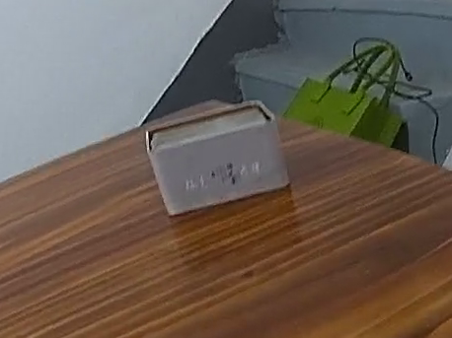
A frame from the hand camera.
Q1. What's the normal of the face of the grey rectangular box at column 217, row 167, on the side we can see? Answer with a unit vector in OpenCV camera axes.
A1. x=0.12, y=0.25, z=-0.96

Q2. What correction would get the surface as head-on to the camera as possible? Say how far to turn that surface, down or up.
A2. turn it 14 degrees up

